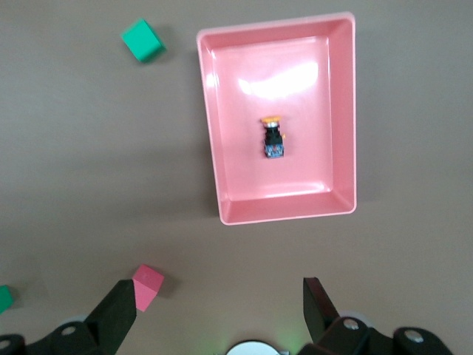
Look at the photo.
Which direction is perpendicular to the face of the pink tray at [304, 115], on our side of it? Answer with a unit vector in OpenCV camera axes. [-0.03, 0.27, -0.96]
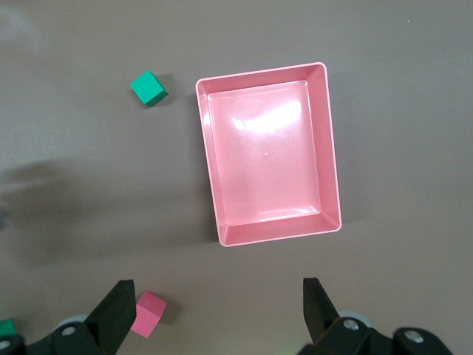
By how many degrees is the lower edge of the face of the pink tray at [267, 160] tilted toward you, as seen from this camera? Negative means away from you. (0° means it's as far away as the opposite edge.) -5
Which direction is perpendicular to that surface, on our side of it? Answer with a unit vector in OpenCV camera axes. [-0.01, 0.15, -0.99]
